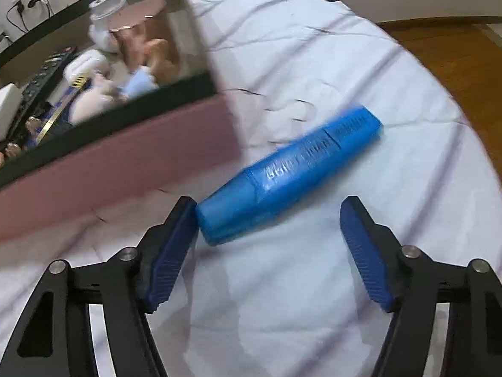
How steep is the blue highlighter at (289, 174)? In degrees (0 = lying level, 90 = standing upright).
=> 0 degrees
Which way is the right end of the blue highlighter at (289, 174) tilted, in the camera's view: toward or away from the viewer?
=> away
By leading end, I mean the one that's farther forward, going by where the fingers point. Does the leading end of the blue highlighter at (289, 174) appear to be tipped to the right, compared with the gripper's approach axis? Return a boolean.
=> true
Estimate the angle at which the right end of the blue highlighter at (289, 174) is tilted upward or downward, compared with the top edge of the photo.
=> up by 33 degrees
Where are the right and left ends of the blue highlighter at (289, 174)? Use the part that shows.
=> (375, 115) and (199, 230)
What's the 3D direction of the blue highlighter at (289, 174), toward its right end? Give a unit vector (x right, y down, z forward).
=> (0.84, -0.53, 0.12)
